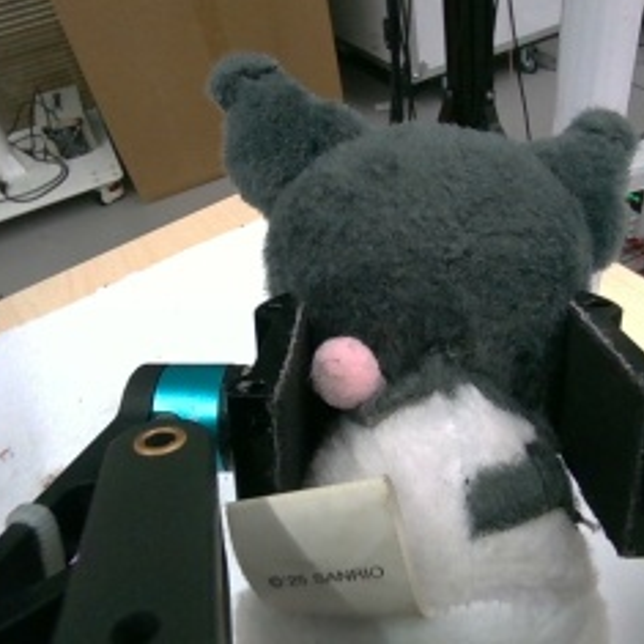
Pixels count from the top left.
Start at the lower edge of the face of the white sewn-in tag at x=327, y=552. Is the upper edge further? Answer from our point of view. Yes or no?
no
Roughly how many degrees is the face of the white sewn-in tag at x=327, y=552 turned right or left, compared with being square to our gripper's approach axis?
13° left
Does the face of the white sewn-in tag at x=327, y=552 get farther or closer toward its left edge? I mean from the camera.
farther
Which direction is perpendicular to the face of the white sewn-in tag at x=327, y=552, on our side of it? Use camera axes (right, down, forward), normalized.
[-0.29, 0.26, -0.92]
